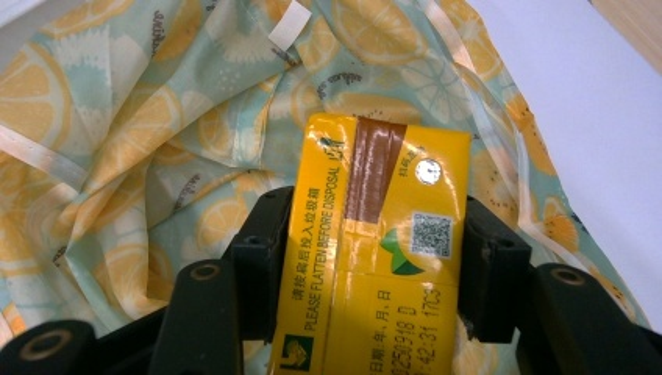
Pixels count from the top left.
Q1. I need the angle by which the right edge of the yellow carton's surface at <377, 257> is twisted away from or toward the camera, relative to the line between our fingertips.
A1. 2° away from the camera

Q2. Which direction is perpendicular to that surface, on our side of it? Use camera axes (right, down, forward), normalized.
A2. x=0.05, y=-0.18, z=-0.98

